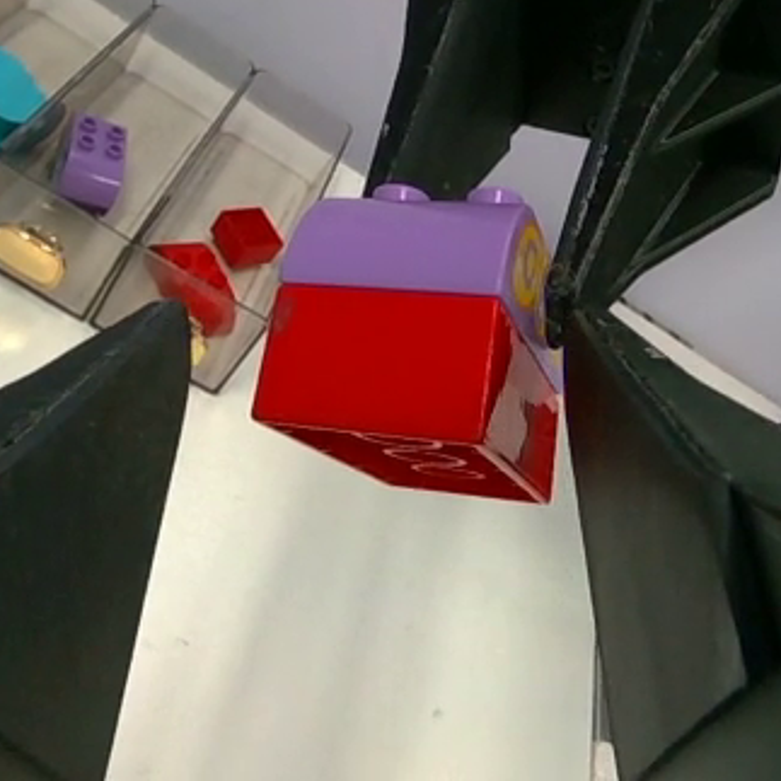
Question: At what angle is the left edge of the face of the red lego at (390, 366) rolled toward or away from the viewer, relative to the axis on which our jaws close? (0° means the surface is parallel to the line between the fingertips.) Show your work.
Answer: Normal (right, down, forward): x=-0.28, y=-0.16, z=-0.95
Line between the fingertips: x=1.00, y=0.01, z=-0.02
Result: Away from the viewer by 16 deg

